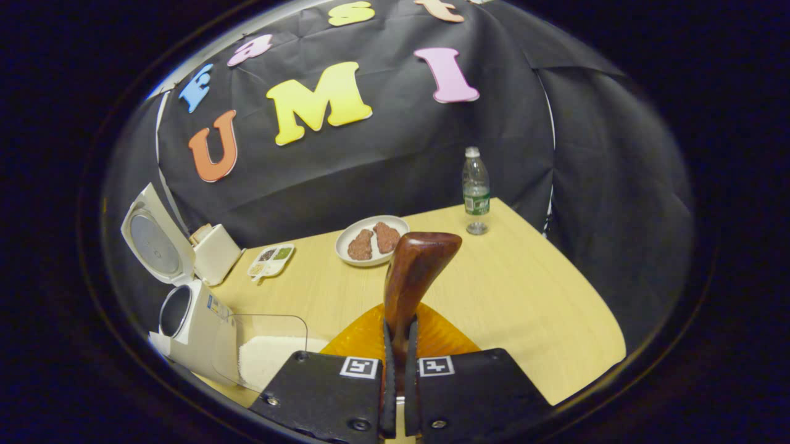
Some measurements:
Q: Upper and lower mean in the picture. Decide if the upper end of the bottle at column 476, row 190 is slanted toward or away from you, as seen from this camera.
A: Toward
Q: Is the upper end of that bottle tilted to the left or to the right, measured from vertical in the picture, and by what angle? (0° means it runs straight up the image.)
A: Left by 4°
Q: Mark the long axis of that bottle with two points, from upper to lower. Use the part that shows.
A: column 471, row 146 and column 477, row 234
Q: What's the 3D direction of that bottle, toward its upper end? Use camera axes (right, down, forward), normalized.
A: [-0.18, -0.91, -0.37]
